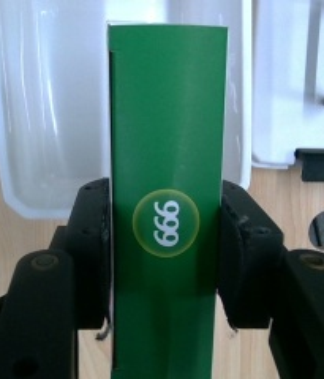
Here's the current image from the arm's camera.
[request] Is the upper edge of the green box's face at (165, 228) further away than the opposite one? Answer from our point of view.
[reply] no
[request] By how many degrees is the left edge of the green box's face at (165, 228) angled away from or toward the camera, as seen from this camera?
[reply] toward the camera by 5°
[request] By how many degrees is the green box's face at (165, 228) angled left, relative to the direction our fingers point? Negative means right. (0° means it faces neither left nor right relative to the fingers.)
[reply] 1
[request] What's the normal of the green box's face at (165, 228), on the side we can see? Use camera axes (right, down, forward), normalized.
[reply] x=0.07, y=0.15, z=-0.99
